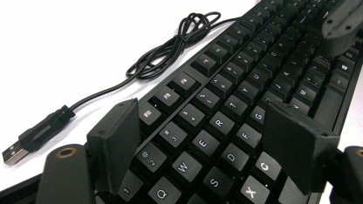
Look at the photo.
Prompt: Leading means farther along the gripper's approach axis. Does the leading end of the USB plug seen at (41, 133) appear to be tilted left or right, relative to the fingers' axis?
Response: Right

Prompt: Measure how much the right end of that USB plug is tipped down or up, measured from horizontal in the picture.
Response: 38° up

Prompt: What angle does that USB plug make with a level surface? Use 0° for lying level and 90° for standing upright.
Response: 5°

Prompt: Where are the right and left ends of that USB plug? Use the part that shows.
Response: (70, 110) and (4, 162)

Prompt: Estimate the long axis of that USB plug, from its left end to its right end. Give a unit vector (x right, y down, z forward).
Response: [0.63, -0.67, 0.40]

